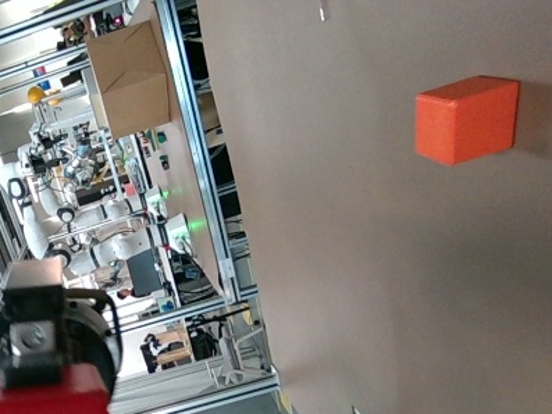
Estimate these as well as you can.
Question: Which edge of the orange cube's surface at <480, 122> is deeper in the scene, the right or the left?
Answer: The right edge.

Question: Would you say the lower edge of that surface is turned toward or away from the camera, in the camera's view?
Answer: Away from the camera.

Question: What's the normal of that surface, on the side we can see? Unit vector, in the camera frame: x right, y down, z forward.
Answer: [0.28, 0.28, -0.92]

